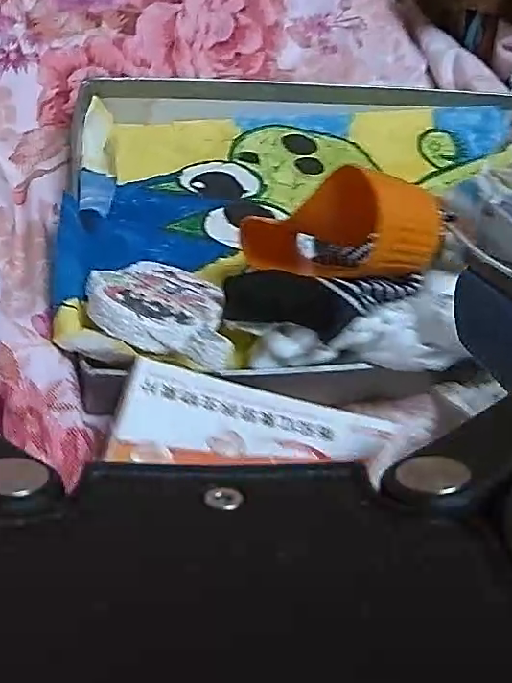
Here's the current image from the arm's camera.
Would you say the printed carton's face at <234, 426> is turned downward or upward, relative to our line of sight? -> Up
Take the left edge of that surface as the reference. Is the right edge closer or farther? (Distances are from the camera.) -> Farther
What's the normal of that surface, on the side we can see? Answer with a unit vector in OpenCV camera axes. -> x=0.29, y=-0.71, z=-0.65
